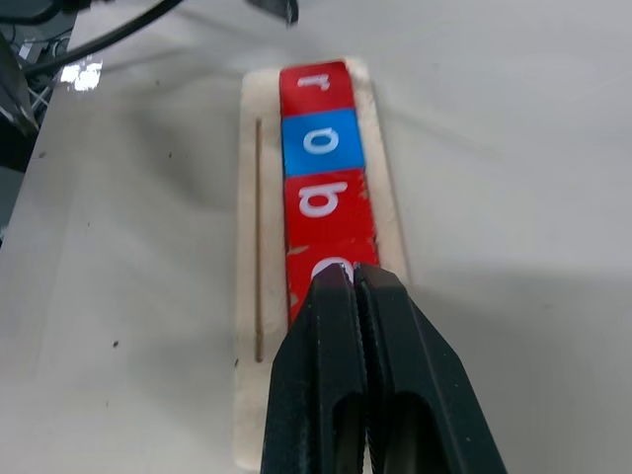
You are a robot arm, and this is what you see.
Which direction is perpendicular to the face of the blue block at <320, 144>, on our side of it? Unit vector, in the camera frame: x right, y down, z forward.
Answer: (-0.08, -0.47, -0.88)
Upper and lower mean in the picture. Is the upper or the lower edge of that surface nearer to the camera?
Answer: The lower edge
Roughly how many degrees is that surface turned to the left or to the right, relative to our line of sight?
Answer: To the left by 6 deg
